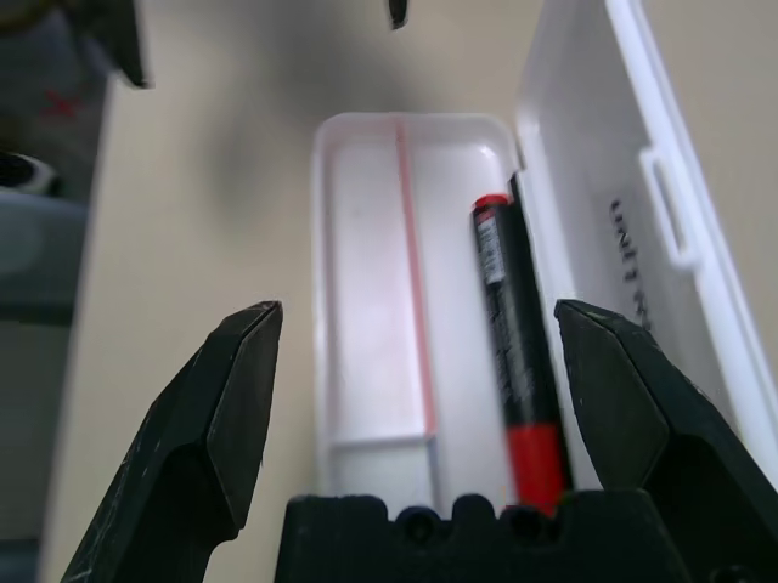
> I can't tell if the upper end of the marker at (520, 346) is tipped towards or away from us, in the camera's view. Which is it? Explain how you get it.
Ends: upper (494, 193); lower (548, 514)
Axis, lower to upper (right, down, forward): x=-0.08, y=-0.94, z=0.33
Result: away from us
